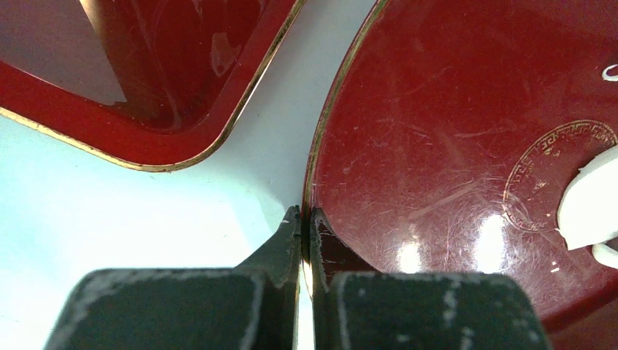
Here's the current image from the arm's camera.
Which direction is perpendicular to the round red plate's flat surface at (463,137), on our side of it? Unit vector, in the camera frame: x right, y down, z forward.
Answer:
x=0.25, y=0.37, z=-0.90
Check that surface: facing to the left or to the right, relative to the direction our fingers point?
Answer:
To the right
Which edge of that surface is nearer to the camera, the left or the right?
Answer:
The left edge
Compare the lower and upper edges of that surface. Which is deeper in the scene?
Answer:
The lower edge
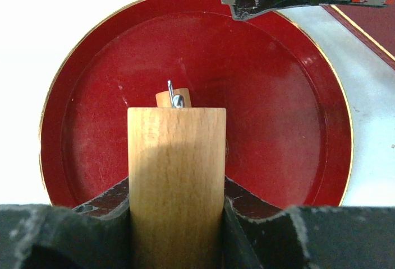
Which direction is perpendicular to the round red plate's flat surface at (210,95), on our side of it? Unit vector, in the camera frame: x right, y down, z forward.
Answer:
x=0.09, y=0.10, z=-0.99
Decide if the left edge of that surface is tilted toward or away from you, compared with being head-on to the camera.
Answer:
Toward me
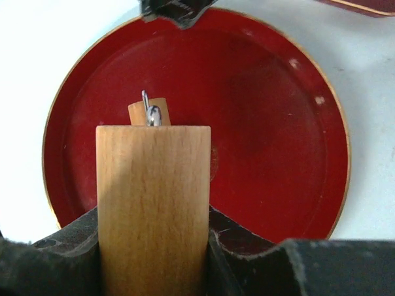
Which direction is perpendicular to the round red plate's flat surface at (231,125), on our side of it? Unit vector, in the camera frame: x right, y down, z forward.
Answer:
x=-0.02, y=0.00, z=-1.00
